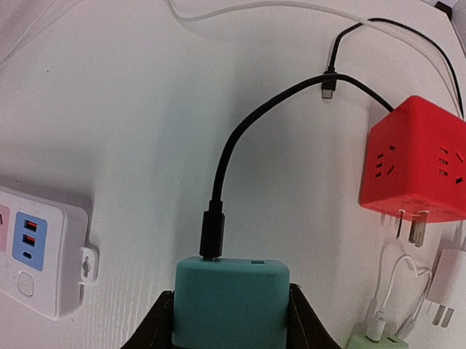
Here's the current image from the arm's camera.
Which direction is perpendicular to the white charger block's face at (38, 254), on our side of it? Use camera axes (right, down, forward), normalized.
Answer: [0.00, -0.20, -0.98]
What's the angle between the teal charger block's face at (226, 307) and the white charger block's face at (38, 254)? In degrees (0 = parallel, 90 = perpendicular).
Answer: 3°.
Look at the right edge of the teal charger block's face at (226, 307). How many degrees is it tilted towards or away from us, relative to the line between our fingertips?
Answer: 1° towards.
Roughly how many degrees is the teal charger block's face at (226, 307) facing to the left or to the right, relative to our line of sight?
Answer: 1° left.
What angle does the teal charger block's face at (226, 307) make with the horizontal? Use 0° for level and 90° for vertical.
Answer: 2°.
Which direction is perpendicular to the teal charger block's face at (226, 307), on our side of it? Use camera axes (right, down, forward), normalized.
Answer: [0.01, -0.25, -0.97]
